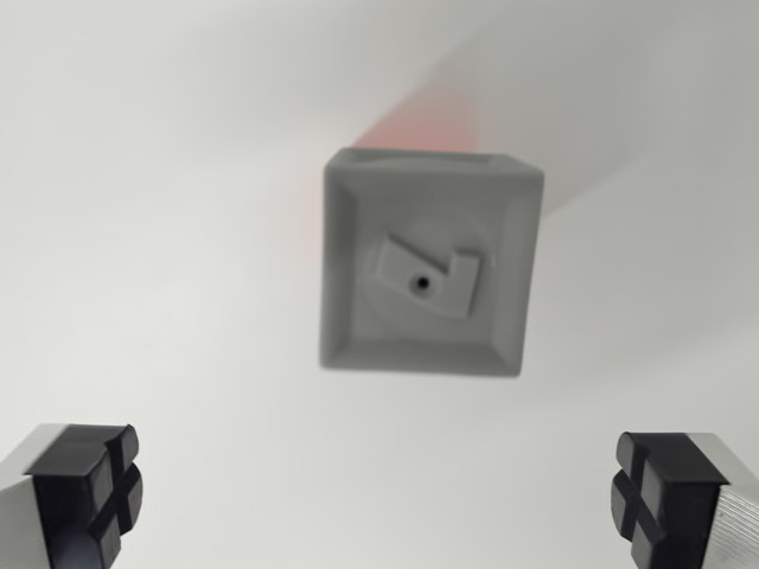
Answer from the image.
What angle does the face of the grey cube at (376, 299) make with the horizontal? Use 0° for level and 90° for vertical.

2°.

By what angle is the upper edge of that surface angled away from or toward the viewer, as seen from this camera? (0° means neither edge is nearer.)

19° toward.

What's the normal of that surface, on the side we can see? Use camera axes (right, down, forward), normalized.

(-0.03, 0.31, -0.95)

